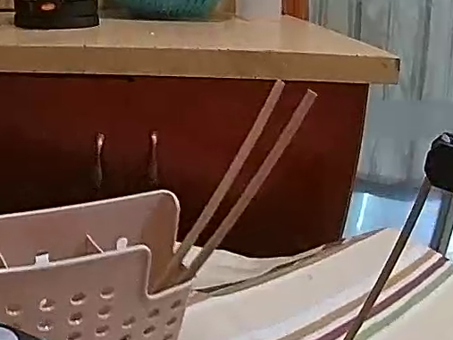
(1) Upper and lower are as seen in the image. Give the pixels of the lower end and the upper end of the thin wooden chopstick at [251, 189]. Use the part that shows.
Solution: [181, 283] and [312, 90]
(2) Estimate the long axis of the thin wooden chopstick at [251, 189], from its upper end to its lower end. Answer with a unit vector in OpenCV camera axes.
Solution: (-0.58, 0.81, 0.01)
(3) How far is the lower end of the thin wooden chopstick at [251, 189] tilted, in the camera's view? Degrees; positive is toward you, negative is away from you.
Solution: -1
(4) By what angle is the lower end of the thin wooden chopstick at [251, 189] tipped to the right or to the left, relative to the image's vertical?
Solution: left by 34 degrees
